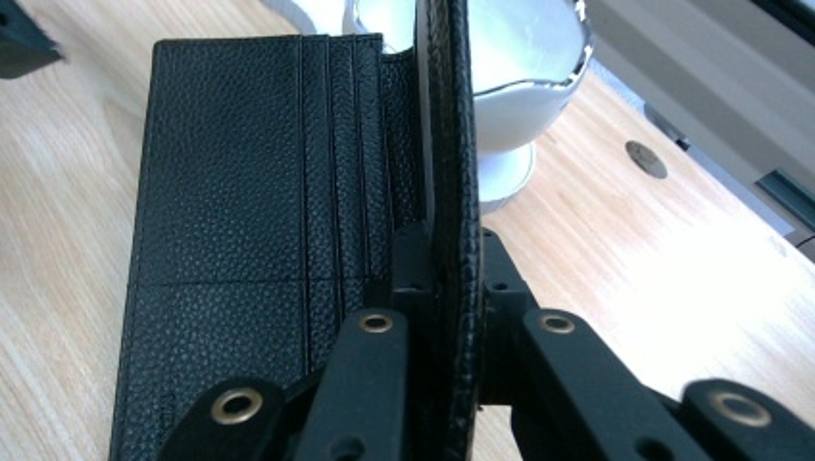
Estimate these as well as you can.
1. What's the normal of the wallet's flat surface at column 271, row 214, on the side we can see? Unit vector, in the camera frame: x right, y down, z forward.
x=0.10, y=-0.27, z=-0.96
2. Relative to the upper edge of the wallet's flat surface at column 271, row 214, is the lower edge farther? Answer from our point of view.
no
